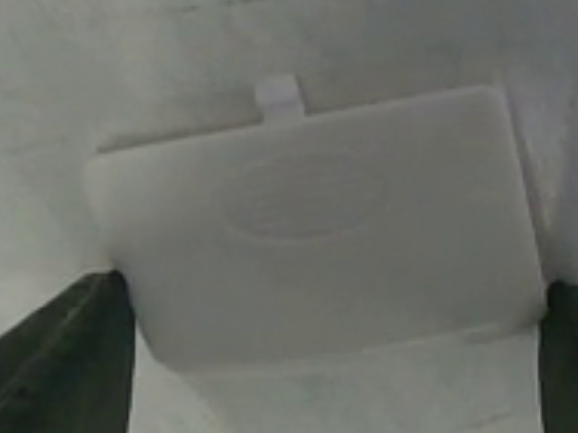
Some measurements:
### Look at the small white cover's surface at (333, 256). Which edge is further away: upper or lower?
lower

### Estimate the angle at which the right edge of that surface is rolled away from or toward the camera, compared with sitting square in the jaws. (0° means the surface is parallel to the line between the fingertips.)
4° toward

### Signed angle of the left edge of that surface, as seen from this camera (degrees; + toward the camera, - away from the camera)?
-6

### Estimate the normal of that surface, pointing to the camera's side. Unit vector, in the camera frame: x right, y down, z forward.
x=-0.11, y=0.56, z=-0.82

